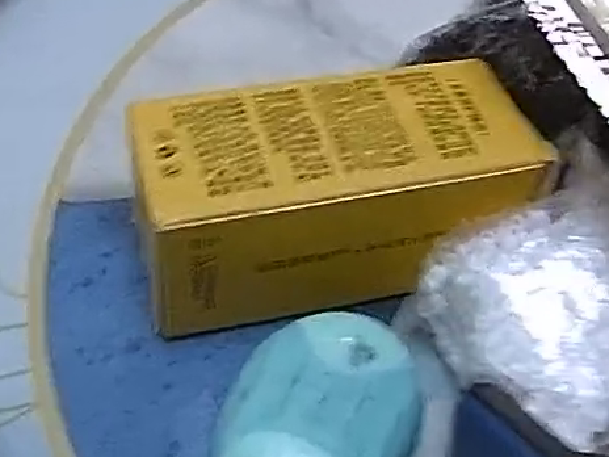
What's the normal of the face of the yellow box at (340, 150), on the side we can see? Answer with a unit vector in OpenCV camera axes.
(0.07, -0.65, -0.76)
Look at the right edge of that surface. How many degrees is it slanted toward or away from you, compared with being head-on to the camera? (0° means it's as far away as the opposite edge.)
7 deg away from me.
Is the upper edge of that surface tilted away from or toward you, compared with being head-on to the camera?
Away from me.
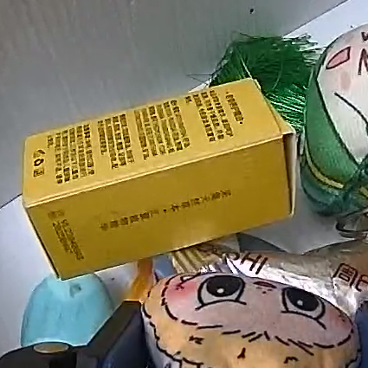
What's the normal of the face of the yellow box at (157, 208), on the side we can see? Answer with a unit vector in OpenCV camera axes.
(0.18, 0.59, -0.78)
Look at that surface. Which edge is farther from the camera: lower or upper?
The lower edge.
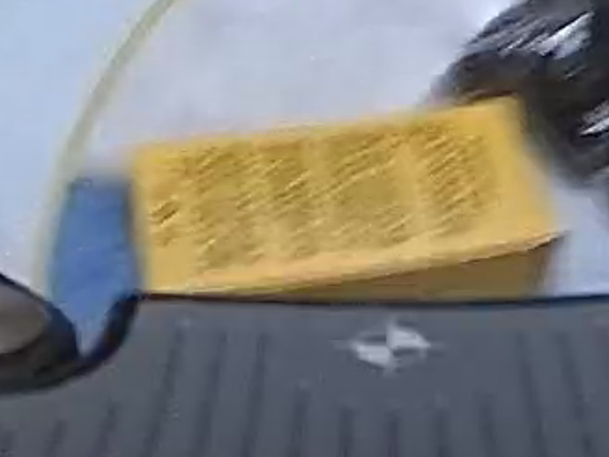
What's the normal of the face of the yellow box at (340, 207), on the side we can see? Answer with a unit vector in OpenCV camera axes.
(0.01, -0.41, -0.91)
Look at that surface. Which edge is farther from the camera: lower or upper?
The upper edge.
